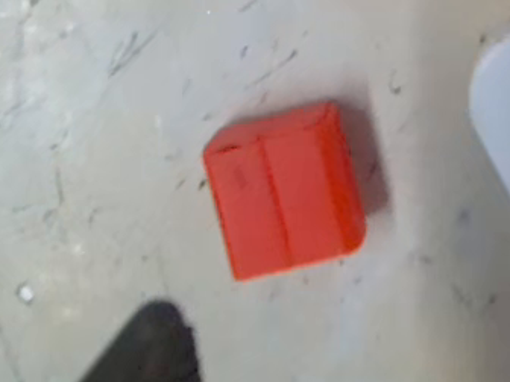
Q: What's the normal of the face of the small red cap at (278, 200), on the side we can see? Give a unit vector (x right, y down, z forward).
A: x=-0.25, y=0.39, z=-0.89
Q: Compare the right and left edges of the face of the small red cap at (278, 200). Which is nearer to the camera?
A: the right edge
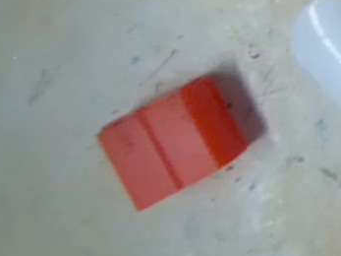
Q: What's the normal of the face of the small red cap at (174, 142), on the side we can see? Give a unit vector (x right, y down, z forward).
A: x=-0.45, y=0.27, z=-0.85
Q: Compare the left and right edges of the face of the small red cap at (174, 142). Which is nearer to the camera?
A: the right edge
